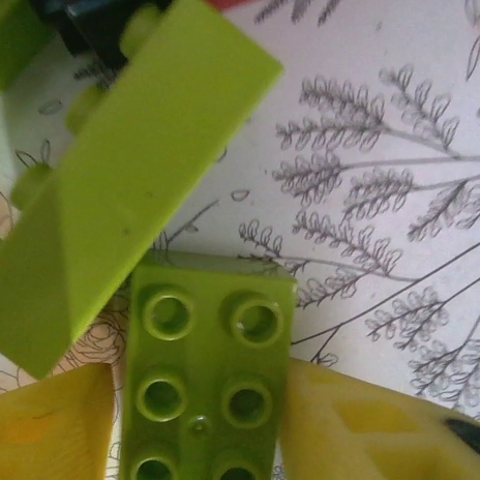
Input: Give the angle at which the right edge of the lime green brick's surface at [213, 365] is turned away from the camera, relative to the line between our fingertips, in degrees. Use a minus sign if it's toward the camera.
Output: 0
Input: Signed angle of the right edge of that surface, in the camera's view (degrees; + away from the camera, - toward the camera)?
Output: 3
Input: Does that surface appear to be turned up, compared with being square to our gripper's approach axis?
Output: Yes.
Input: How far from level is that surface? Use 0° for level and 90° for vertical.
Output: 1 degree.
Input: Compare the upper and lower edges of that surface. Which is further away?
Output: The lower edge.
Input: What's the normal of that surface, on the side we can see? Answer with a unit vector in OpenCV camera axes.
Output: [0.11, 0.15, -0.98]
